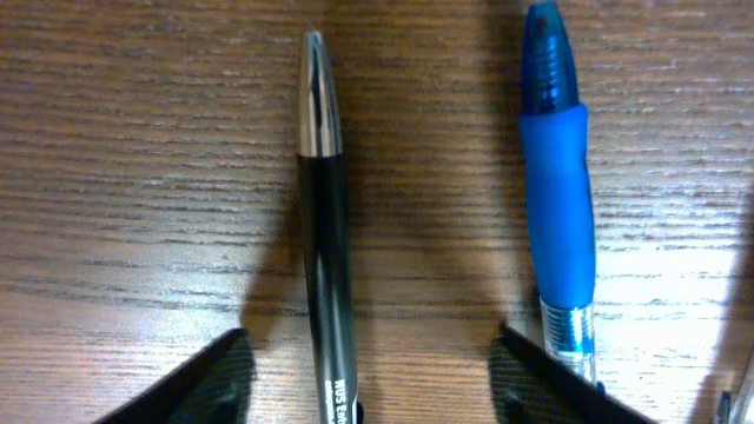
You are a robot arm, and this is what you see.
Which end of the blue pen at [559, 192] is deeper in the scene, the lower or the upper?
lower
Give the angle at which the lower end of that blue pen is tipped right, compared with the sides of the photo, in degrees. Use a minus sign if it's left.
5
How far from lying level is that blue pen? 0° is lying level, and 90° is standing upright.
5 degrees
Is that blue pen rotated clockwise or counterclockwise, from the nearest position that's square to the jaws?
counterclockwise
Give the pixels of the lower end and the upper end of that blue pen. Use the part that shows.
[574, 380] and [541, 2]
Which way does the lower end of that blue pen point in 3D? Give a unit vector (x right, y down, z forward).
x=0.23, y=0.92, z=0.31
